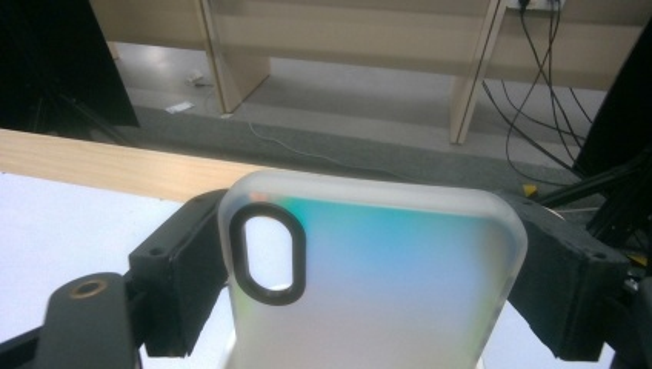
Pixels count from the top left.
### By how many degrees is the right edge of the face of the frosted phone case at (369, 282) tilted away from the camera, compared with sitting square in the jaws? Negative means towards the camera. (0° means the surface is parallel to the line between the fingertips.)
-6

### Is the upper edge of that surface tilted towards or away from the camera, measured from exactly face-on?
Towards.

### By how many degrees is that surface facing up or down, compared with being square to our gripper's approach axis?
Down by 8°.

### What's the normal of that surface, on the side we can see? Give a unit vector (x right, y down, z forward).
[-0.10, 0.43, -0.90]

